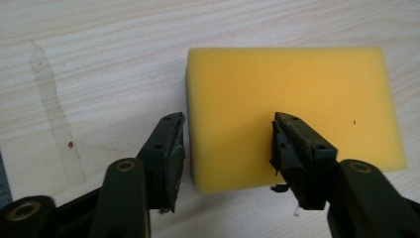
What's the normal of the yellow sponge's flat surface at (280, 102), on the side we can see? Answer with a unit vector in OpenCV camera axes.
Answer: (0.10, -0.16, -0.98)
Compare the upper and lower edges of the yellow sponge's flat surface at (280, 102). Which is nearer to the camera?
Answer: Lower.
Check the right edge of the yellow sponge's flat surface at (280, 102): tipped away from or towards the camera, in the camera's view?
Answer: Away.
